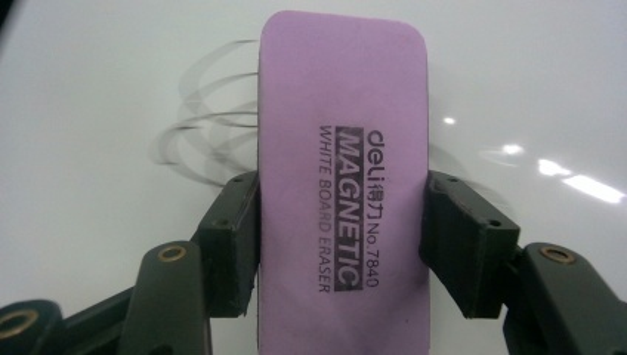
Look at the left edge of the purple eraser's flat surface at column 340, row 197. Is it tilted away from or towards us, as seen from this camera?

Towards

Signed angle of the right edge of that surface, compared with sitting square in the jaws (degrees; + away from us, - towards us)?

8

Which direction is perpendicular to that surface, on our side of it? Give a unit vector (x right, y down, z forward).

(0.14, -0.01, -0.99)

